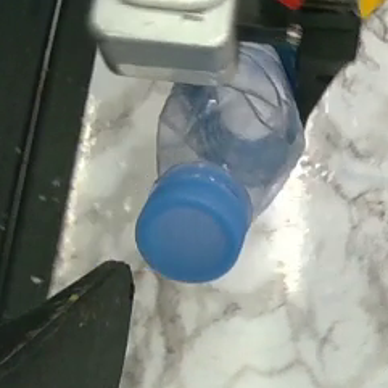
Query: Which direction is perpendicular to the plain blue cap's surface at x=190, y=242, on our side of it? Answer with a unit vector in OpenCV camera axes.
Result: x=-0.12, y=0.46, z=-0.88
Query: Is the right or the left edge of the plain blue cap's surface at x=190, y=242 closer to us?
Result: Right.
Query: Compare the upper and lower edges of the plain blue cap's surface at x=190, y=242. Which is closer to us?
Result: Upper.
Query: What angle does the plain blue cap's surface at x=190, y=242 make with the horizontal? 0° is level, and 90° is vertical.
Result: 42°.
